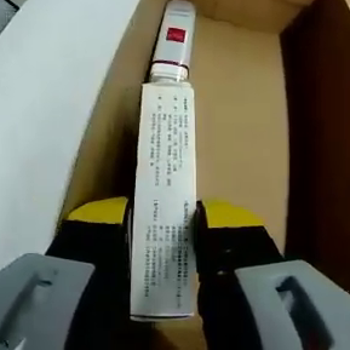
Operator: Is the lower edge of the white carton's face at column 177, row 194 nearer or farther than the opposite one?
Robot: Nearer
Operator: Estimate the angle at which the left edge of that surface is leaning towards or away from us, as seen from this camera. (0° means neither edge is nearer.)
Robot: 8° towards us
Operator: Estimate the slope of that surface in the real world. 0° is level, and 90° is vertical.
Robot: 3°
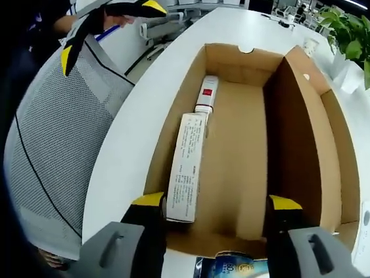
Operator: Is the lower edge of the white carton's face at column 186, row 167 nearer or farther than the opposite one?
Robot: Nearer
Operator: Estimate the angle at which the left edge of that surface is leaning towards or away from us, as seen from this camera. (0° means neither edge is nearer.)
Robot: 6° away from us
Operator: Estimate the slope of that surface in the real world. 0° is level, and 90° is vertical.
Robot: 3°
